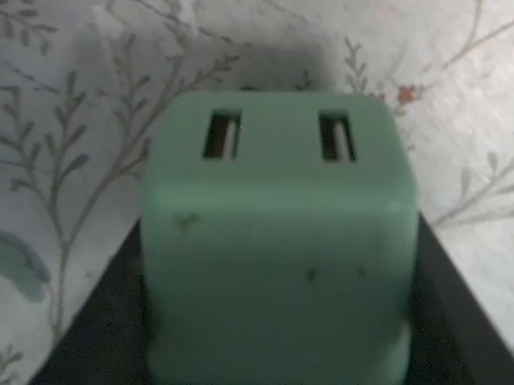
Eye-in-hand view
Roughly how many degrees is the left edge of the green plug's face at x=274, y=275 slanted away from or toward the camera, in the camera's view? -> 1 degree away
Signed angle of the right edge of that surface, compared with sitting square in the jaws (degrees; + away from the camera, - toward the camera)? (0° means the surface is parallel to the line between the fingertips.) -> -1
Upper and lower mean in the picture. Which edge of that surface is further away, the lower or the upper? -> lower
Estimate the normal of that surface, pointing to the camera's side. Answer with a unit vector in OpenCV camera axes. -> [-0.04, 0.56, -0.83]
